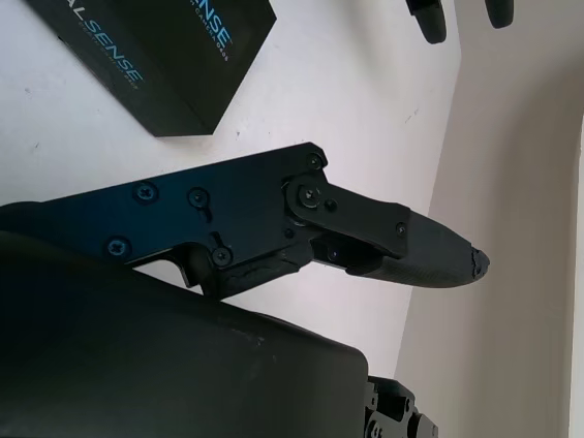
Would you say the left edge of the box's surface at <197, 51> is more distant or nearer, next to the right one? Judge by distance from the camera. nearer
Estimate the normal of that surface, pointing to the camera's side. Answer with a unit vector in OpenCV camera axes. x=0.83, y=0.08, z=-0.56
